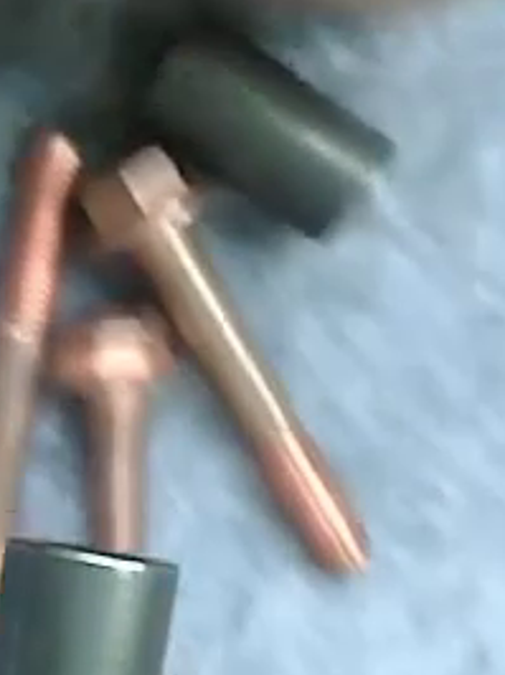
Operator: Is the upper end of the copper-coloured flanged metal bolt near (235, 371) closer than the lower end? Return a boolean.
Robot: true
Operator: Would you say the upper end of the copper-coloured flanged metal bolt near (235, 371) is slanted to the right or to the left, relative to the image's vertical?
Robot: left
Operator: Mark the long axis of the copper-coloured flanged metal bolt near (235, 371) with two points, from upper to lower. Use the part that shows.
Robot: (113, 166) and (355, 571)
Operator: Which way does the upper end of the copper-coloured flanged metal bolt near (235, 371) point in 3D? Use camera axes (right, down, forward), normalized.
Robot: (-0.48, -0.81, -0.33)
